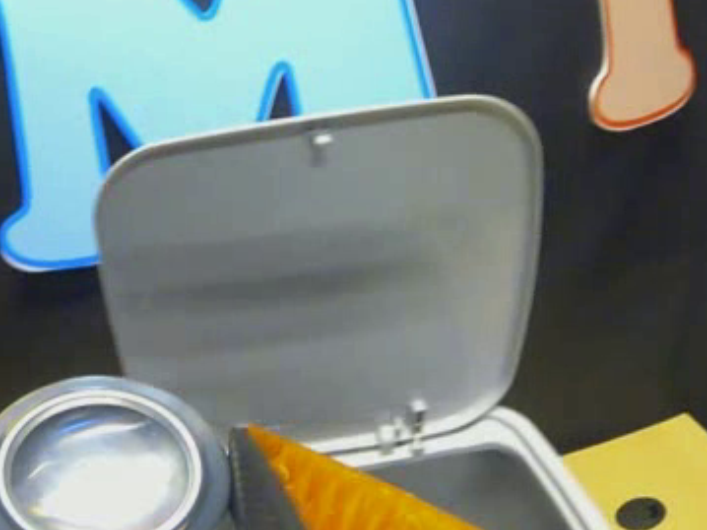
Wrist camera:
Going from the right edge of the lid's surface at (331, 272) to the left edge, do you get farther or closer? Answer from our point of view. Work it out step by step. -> Normal (right, down, forward): [0.17, 0.46, -0.87]
Result: closer
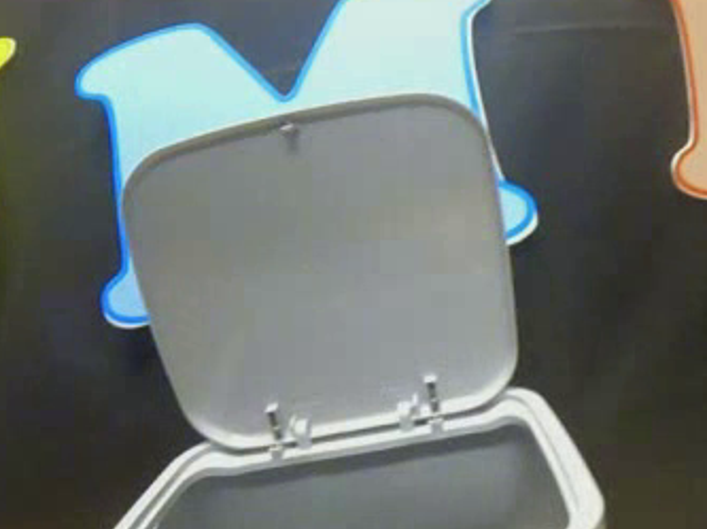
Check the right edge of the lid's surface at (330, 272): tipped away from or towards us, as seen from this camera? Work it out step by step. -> Normal (right, down, forward): [-0.12, 0.16, -0.98]
Result: towards
